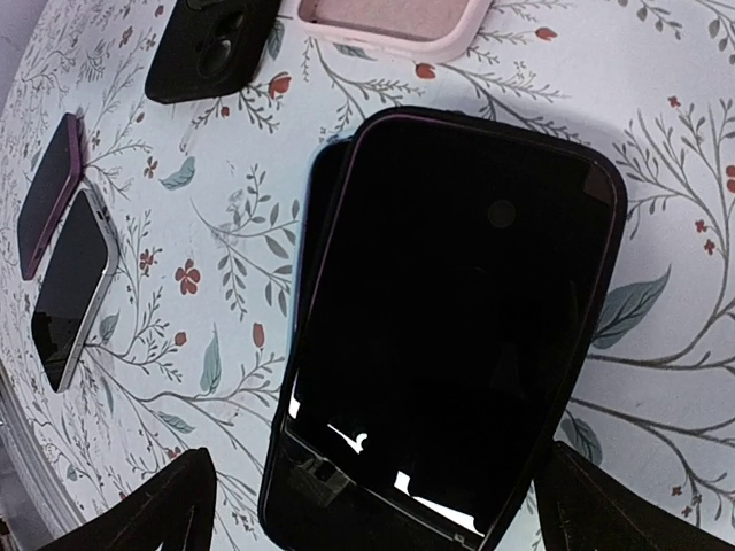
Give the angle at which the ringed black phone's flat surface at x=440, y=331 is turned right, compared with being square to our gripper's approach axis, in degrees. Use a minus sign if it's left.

-25

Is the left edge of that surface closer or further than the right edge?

Further.

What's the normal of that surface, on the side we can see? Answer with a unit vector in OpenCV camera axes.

(-0.39, -0.01, -0.92)

